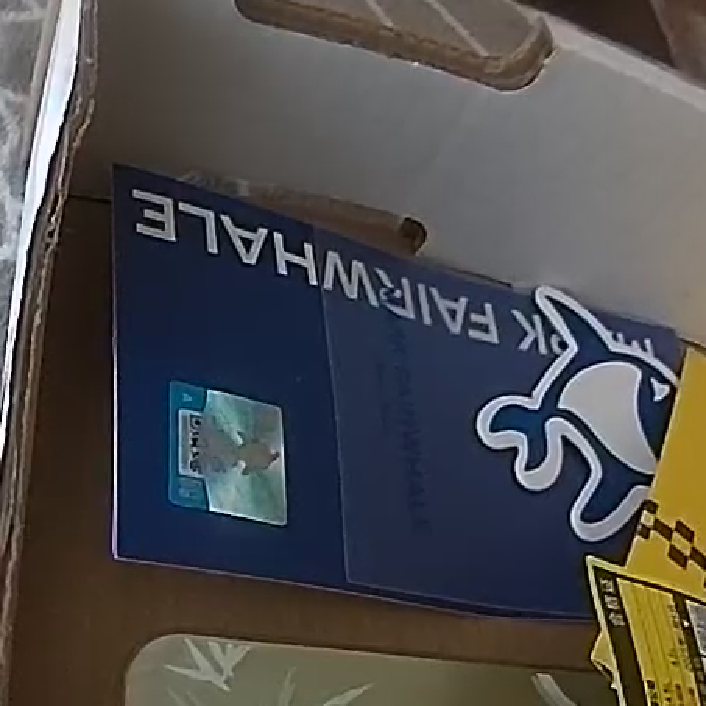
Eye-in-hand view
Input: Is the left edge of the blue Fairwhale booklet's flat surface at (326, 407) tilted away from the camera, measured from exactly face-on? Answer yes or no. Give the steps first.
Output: Normal (right, down, forward): x=0.51, y=-0.47, z=-0.72
Result: No
